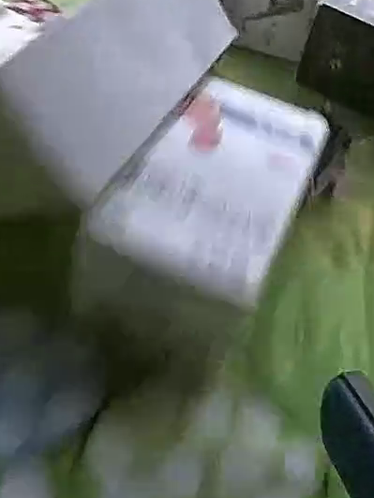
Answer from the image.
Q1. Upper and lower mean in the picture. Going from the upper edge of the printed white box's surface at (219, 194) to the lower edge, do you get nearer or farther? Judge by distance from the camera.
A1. Nearer.

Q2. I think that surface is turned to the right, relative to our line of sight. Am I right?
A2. Yes.

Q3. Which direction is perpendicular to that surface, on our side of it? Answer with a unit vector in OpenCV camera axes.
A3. [0.19, -0.57, -0.80]

